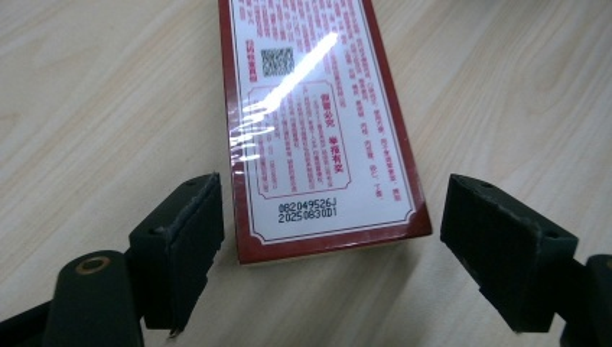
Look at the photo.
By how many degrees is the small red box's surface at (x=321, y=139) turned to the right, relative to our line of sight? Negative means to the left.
5
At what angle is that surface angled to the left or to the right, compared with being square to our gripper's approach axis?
To the right by 2 deg.
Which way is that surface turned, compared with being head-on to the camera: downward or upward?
Upward.
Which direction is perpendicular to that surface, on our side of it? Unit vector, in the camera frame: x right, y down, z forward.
(0.04, -0.29, -0.96)
